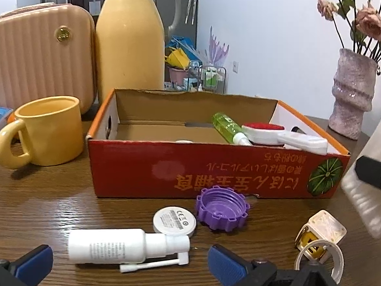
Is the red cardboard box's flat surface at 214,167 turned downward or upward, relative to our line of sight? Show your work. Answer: Normal (right, down, forward): x=0.16, y=0.49, z=-0.86
Result: downward
